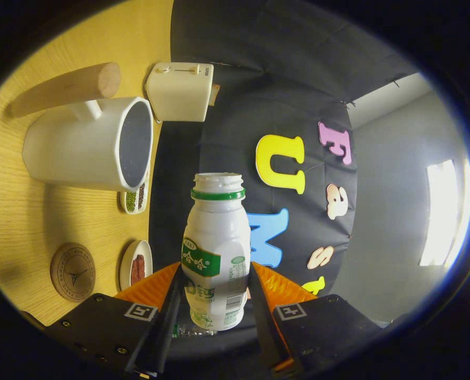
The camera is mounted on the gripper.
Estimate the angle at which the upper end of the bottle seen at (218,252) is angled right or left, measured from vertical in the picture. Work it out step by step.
Ends: upper (221,172); lower (213,330)
Result: right by 3°
